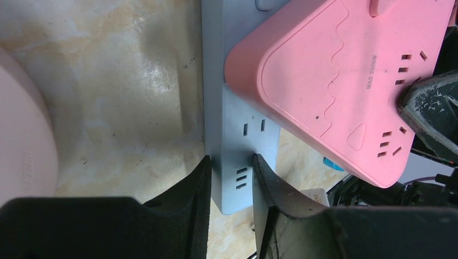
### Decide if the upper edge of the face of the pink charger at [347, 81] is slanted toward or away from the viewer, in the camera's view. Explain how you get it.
Normal (right, down, forward): [0.38, 0.32, -0.87]
Result: toward the viewer

